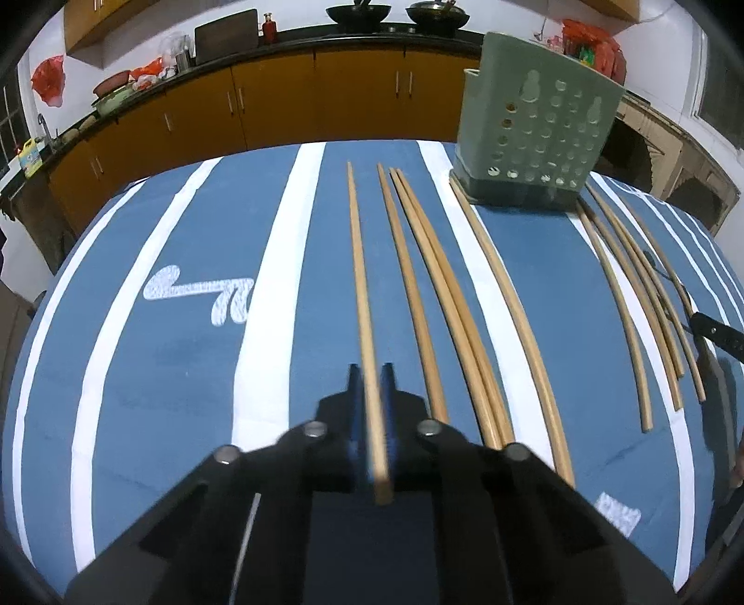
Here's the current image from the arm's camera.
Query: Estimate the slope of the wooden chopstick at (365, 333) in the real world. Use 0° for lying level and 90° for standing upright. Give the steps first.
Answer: Ends: upper (349, 161); lower (383, 504)
Axis, lower to upper (right, down, forward): x=-0.10, y=-0.79, z=0.61
Up: x=0.00, y=-0.59, z=-0.80
Result: 1°
